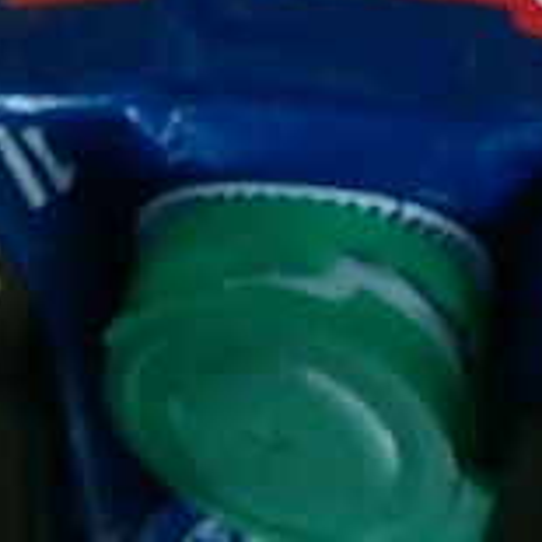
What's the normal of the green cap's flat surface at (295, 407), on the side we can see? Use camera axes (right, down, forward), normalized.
[-0.23, 0.73, -0.64]

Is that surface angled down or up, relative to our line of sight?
down

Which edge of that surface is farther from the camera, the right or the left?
the left edge

